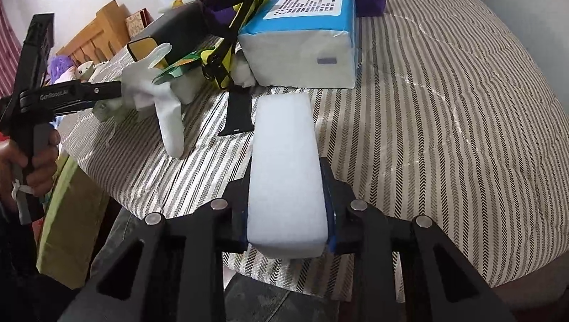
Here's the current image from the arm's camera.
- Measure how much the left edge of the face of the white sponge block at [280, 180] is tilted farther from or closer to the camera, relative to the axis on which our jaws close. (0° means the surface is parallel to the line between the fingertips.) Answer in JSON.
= {"direction": "farther", "degrees": 4}
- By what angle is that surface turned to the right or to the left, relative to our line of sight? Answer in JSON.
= {"direction": "left", "degrees": 6}
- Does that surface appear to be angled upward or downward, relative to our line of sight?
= up
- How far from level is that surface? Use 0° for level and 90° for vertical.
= 8°
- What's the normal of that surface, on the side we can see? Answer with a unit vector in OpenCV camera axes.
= [-0.08, -0.54, -0.84]
